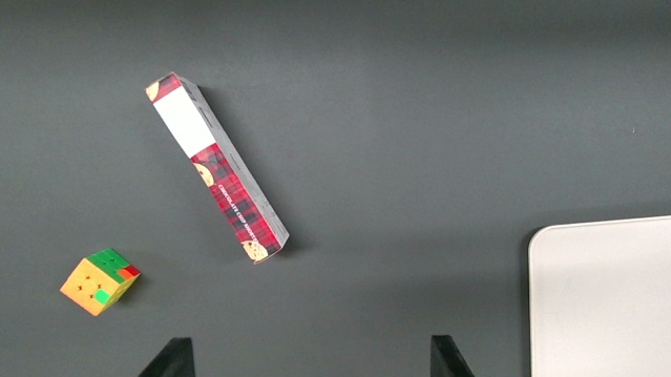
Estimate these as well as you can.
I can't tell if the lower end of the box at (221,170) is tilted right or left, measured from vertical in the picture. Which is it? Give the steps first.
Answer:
Ends: lower (271,255); upper (165,76)
Result: right
